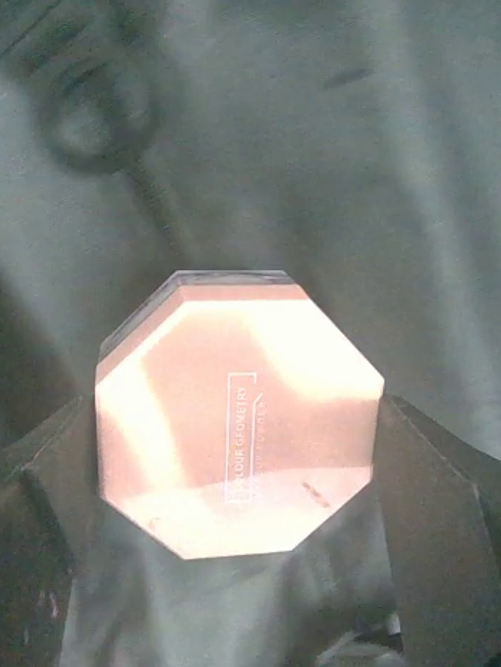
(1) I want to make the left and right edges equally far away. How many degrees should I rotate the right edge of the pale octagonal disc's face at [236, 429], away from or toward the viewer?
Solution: turn it toward the viewer by 7°
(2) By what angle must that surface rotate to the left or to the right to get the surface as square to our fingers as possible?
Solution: turn it left by 8°
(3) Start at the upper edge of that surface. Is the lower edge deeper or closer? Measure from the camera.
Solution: deeper
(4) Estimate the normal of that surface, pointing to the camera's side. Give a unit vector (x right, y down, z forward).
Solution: (0.13, 0.31, -0.94)
